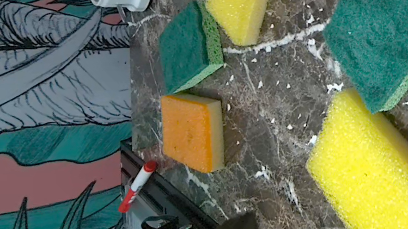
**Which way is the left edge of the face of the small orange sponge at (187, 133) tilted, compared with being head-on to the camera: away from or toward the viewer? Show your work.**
Normal (right, down, forward): [-0.90, 0.15, -0.40]
Result: Away from the viewer

